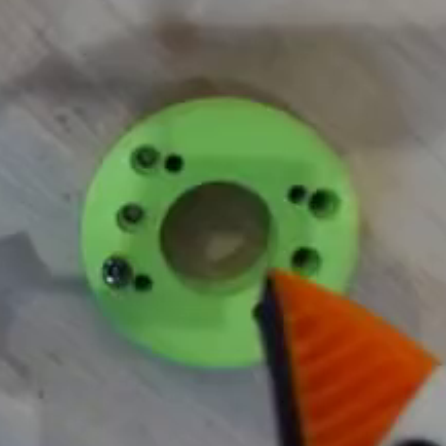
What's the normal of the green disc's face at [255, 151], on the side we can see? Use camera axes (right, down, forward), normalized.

(0.10, 0.15, -0.98)

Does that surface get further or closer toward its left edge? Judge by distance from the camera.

Closer

